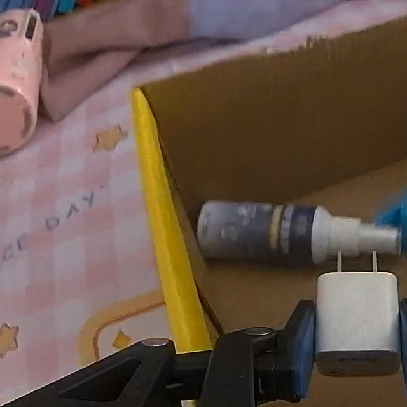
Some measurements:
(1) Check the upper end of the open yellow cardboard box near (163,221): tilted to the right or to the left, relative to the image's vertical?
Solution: Left.
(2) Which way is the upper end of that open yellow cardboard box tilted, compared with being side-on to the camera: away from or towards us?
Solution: Away.
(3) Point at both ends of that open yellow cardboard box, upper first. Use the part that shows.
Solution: (140,88) and (197,352)
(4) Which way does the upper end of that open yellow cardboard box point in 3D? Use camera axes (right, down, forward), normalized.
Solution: (-0.21, -0.66, 0.72)
